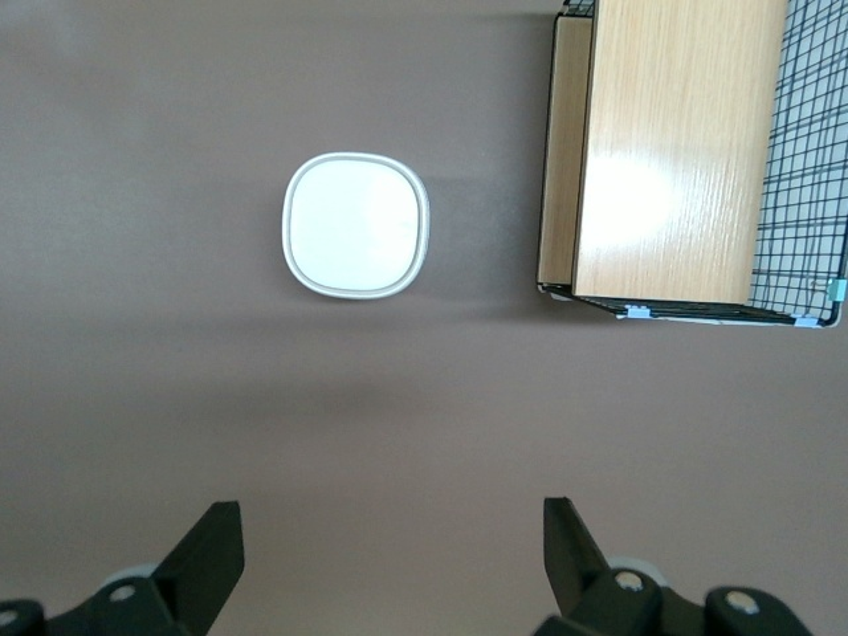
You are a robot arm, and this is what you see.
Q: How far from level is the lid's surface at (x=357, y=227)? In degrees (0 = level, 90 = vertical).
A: 1°
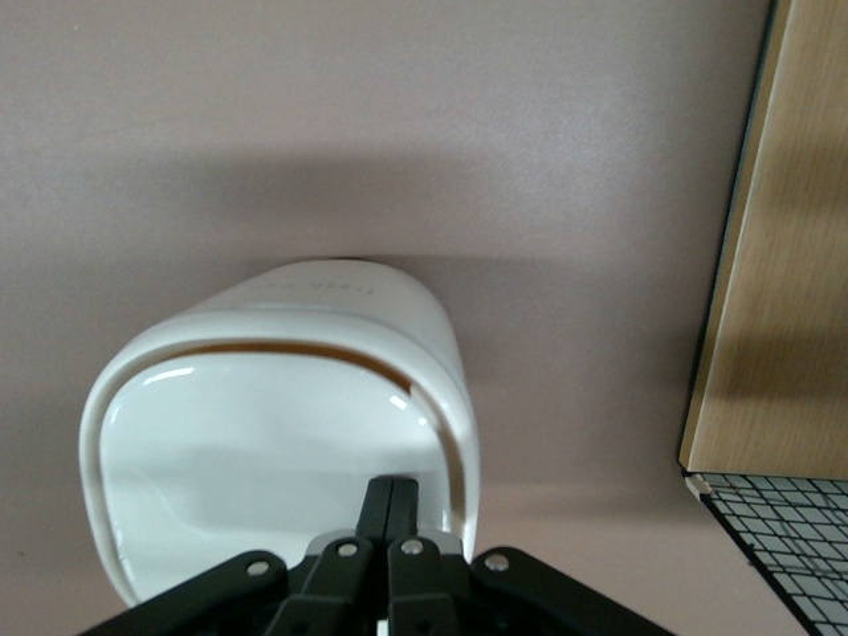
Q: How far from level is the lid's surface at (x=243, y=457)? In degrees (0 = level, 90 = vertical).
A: 1°
